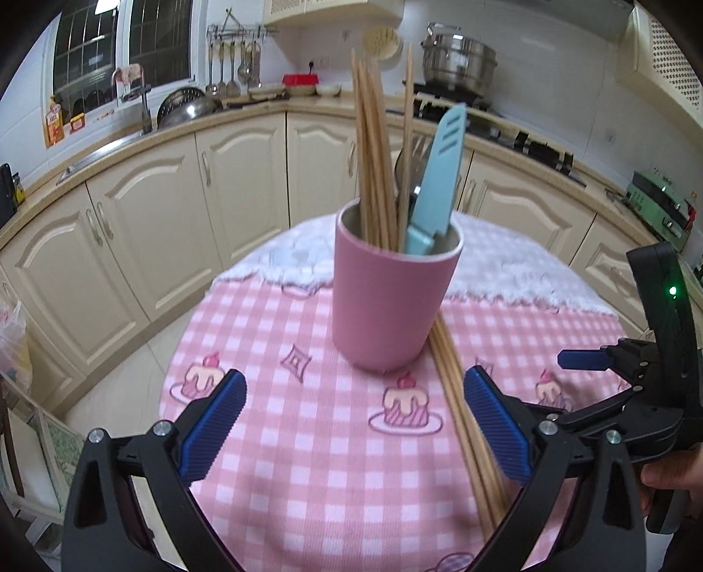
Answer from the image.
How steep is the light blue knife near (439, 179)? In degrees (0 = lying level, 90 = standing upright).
63°.
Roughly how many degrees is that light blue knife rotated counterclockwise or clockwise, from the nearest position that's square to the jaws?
13° clockwise.
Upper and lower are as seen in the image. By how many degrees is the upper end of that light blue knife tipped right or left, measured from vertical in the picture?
14° right.
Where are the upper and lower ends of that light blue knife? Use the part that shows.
(457, 101) and (417, 258)
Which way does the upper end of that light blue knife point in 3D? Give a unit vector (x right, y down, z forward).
x=0.23, y=-0.92, z=-0.30
